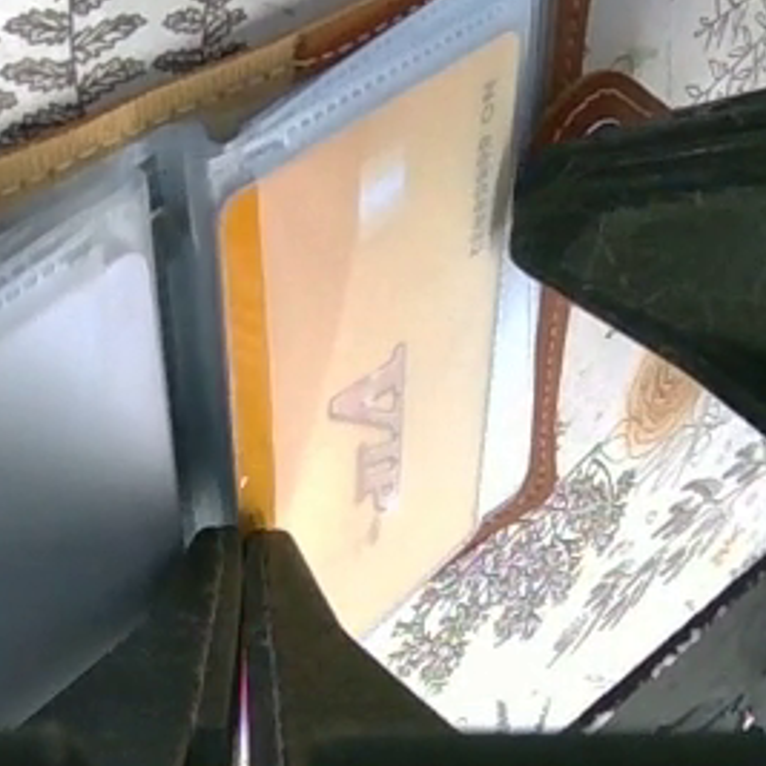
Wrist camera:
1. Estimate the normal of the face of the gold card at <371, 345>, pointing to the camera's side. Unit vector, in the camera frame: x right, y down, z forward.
(0.79, 0.37, -0.48)
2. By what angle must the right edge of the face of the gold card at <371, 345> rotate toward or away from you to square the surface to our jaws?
turn it toward me by 48°
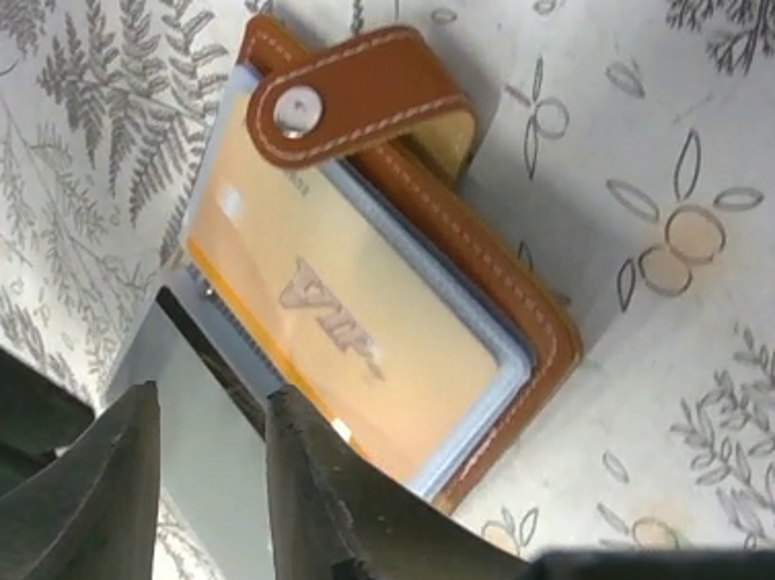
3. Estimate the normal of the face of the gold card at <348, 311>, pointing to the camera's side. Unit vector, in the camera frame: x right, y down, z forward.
(-0.69, 0.28, -0.67)
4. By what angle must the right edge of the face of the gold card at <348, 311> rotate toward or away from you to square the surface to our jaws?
turn it away from me by 53°
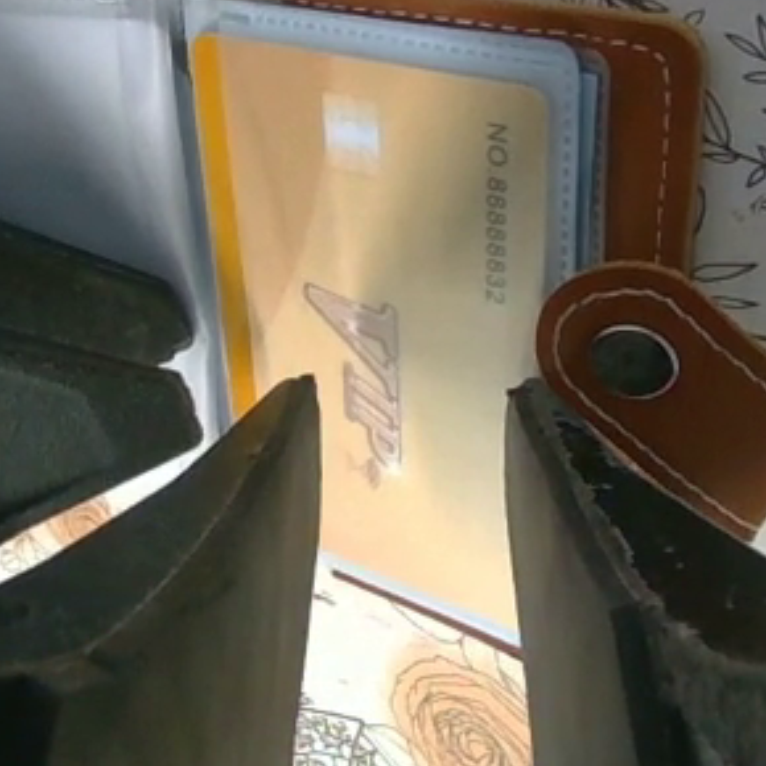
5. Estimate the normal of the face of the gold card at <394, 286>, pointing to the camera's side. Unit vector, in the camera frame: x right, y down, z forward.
(-0.56, 0.47, -0.68)
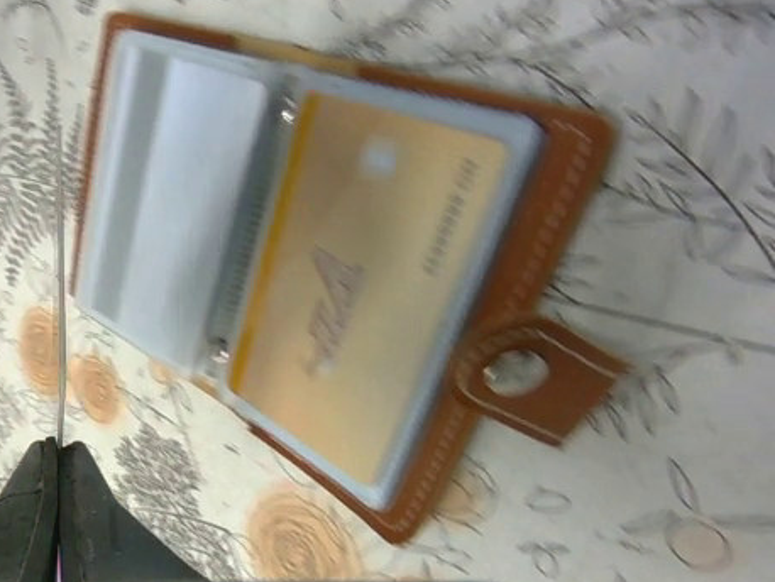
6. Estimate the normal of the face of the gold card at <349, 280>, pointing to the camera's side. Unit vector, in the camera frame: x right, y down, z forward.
(-0.54, 0.09, -0.83)
